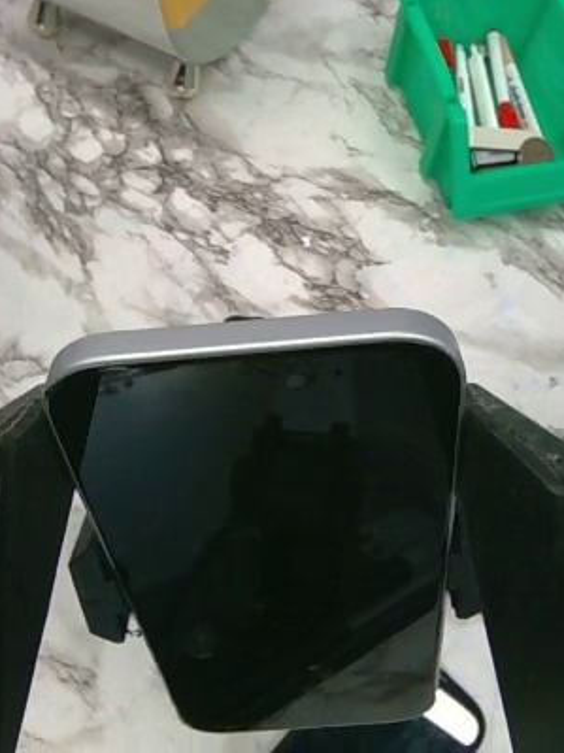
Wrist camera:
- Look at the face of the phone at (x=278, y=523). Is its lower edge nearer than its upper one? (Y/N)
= N
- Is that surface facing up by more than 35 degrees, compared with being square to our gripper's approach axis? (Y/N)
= N
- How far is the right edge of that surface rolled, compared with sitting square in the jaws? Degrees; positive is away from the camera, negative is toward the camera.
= 1
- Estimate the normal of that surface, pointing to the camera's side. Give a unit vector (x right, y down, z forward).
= [0.01, 0.62, -0.79]
